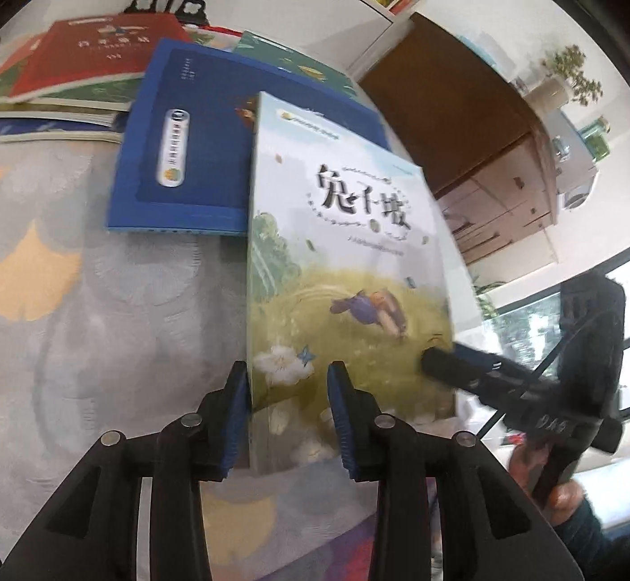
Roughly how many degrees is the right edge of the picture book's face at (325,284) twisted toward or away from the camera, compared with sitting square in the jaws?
away from the camera by 28°
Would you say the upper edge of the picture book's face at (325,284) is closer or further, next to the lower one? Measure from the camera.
further
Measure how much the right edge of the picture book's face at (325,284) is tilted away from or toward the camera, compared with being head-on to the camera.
away from the camera by 37°
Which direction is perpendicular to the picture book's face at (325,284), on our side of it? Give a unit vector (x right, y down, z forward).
x=0.56, y=-0.20, z=-0.81
